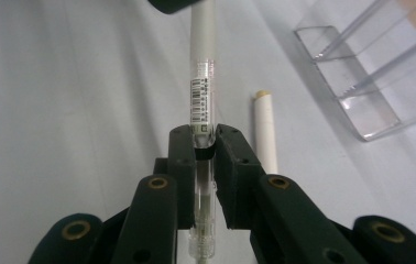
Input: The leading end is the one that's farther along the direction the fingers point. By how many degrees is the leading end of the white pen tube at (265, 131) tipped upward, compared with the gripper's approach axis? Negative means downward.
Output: 49
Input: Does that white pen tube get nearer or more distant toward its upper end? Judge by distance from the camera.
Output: more distant
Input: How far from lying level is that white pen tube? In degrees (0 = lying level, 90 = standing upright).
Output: 2°
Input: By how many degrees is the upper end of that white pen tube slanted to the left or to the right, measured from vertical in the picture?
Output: 4° left
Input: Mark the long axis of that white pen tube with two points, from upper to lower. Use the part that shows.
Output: (262, 90) and (268, 173)
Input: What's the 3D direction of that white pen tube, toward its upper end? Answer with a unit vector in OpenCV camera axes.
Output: (0.02, -0.92, 0.39)
